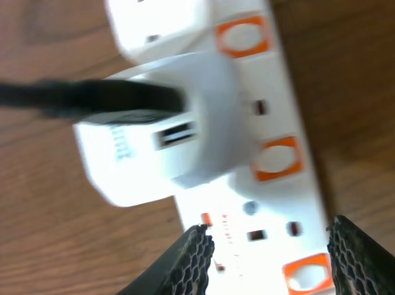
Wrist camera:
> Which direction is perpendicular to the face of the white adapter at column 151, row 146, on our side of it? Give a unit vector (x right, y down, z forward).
(-0.45, 0.10, -0.89)
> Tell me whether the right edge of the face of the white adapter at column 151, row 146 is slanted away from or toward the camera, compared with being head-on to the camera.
Toward the camera.
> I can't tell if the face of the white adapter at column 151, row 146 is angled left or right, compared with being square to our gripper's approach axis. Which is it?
Left.
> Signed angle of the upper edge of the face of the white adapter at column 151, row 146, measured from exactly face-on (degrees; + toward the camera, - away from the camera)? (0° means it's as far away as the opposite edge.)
7
